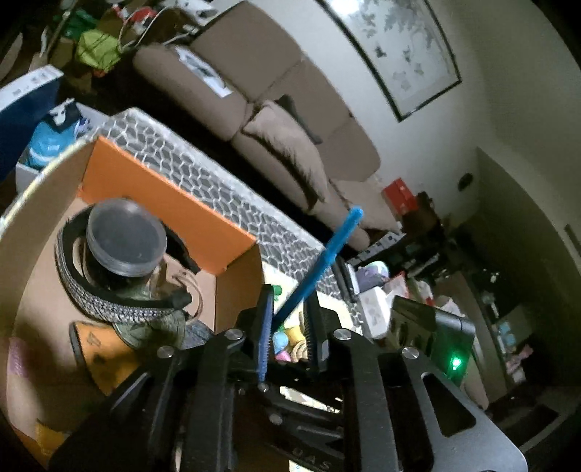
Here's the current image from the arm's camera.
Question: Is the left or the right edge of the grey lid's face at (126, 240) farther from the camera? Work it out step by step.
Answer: Normal (right, down, forward): (0.76, -0.50, -0.42)
Result: right

